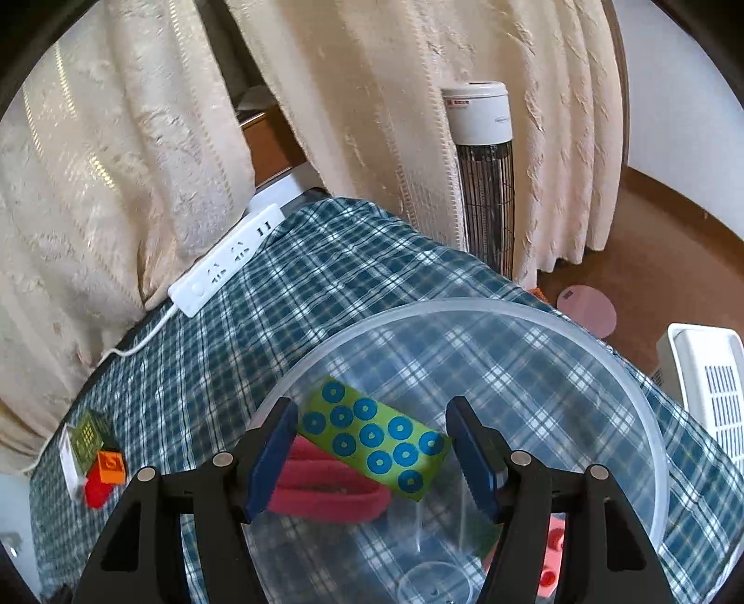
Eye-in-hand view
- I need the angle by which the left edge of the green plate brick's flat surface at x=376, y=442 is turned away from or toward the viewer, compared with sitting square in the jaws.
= Away by 2 deg.
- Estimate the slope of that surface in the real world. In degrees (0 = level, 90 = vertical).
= 17 deg.
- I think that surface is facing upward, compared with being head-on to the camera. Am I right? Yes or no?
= Yes.
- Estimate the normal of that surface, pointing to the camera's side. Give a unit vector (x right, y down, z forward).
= (-0.03, -0.62, -0.78)
